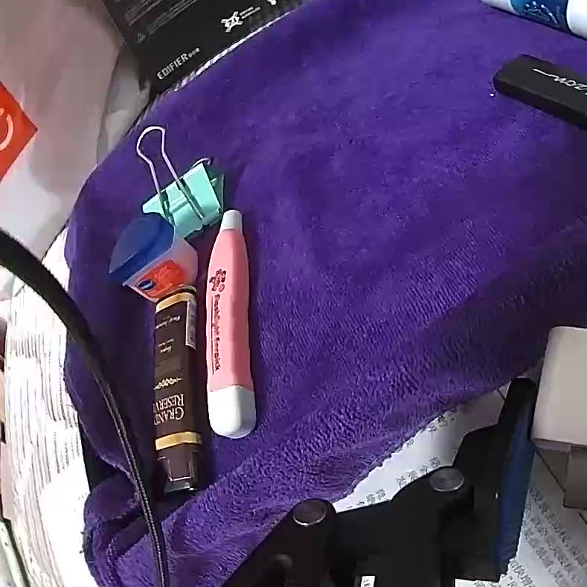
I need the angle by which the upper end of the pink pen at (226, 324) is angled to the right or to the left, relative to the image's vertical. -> 1 degree left
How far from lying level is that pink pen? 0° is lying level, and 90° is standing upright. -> 1 degree
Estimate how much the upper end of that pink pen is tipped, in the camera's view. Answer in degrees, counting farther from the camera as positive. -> 30
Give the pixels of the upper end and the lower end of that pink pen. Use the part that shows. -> (232, 210) and (235, 438)
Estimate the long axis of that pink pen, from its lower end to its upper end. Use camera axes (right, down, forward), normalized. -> [-0.05, -0.85, 0.52]
